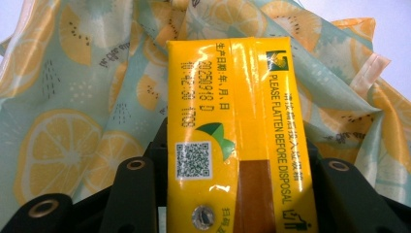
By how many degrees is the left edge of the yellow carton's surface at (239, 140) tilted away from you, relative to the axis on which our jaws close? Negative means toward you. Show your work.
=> Normal (right, down, forward): (0.01, -0.22, -0.98)
Line between the fingertips: (1.00, 0.00, 0.00)
Result: 0
